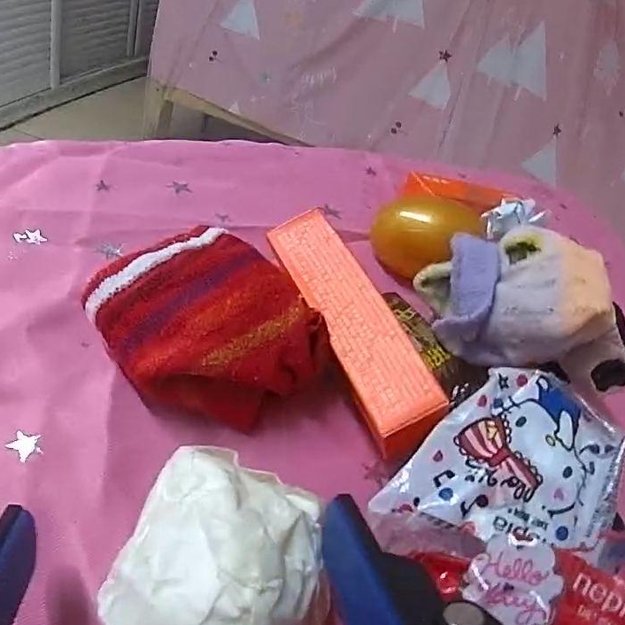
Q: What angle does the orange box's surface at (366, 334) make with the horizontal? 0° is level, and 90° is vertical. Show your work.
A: Normal (right, down, forward): [-0.21, -0.51, -0.83]
Up: [0.30, -0.71, -0.63]
Result: 34°
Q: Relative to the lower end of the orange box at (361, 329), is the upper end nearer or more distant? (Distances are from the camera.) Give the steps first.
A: Ends: upper (292, 217); lower (424, 445)
Axis, lower to upper (right, down, forward): [-0.40, -0.73, 0.55]
Result: more distant
